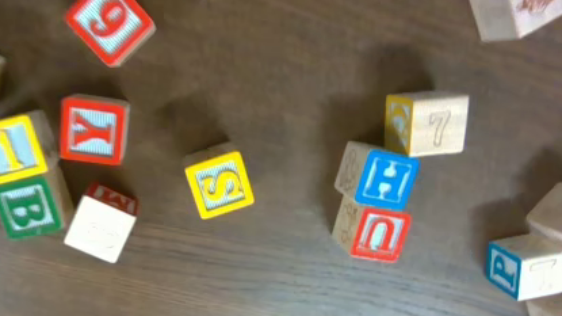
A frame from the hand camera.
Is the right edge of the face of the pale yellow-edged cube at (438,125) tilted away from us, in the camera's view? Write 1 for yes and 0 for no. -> 1
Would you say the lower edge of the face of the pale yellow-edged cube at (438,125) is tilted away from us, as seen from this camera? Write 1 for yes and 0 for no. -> 1
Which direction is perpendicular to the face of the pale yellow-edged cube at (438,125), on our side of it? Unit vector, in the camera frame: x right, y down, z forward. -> x=0.25, y=0.24, z=-0.94
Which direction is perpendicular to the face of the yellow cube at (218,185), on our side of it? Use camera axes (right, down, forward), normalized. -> x=0.23, y=0.19, z=-0.96
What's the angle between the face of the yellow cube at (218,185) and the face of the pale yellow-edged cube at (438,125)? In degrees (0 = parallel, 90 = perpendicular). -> 3°
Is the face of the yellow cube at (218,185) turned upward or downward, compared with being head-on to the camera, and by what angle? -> 14° down
